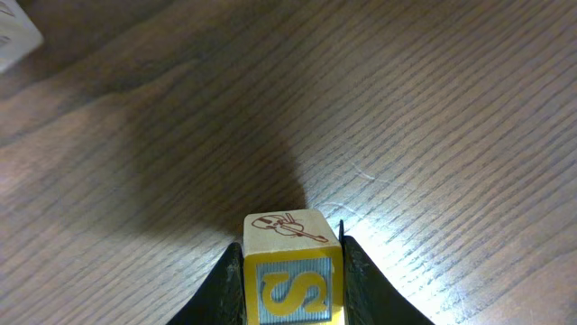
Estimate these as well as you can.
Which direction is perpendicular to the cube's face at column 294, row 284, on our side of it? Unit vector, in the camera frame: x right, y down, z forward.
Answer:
[0.11, 0.05, -0.99]
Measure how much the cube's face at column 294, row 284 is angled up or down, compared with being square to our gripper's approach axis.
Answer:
22° up
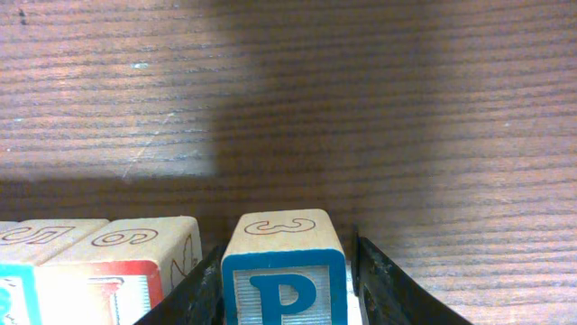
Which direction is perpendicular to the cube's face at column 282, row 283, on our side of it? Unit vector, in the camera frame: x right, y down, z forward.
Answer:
[0.01, 0.10, -0.99]
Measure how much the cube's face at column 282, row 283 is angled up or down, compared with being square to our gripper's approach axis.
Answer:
19° up
